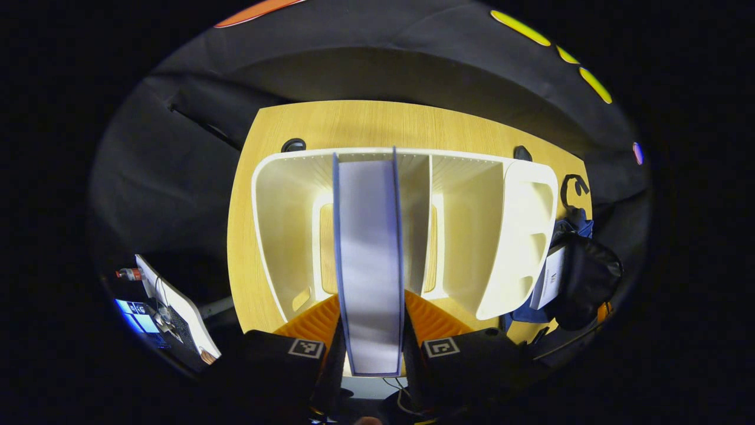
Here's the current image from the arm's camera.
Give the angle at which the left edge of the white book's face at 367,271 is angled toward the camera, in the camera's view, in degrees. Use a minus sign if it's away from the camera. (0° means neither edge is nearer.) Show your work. Normal (right, down, forward): (0.00, -0.15, -0.99)
Result: -3
